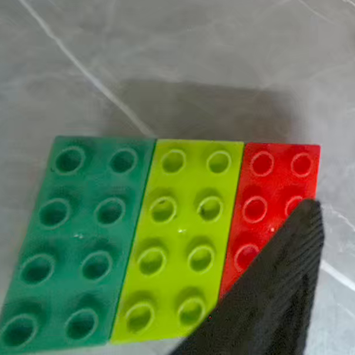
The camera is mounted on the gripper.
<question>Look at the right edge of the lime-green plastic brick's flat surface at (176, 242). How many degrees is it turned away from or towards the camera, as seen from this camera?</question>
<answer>8° towards</answer>
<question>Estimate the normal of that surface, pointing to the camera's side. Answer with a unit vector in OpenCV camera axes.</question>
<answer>(-0.15, 0.03, -0.99)</answer>
